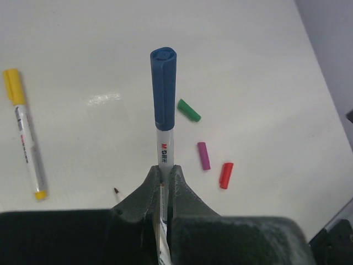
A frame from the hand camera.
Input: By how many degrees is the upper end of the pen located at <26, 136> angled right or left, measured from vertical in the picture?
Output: 13° left.
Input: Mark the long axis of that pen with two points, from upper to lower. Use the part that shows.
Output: <10, 69> and <41, 199>
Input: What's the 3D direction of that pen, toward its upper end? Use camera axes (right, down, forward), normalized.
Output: [-0.27, -0.96, 0.07]
